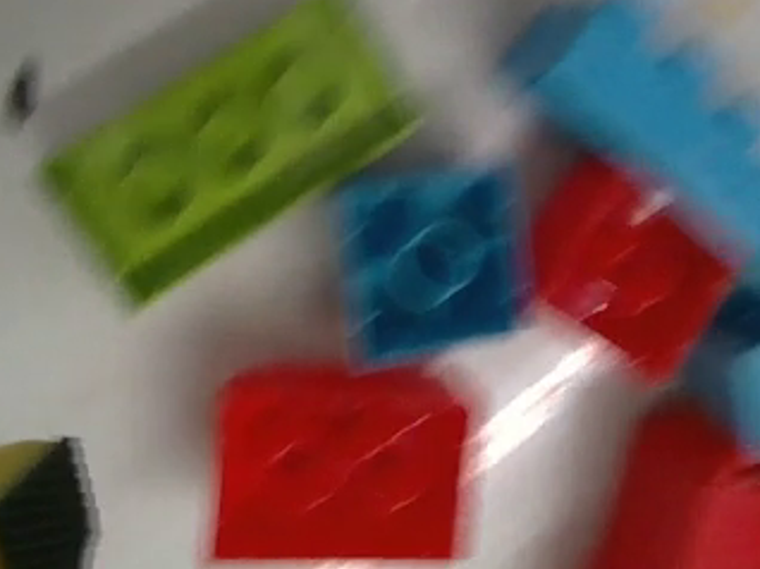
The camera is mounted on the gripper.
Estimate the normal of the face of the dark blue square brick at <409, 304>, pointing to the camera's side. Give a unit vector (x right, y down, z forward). (0.15, 0.19, -0.97)
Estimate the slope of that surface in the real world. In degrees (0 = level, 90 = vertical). 3 degrees
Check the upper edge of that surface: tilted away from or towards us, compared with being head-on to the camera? towards us
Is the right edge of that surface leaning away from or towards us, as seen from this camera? away from us
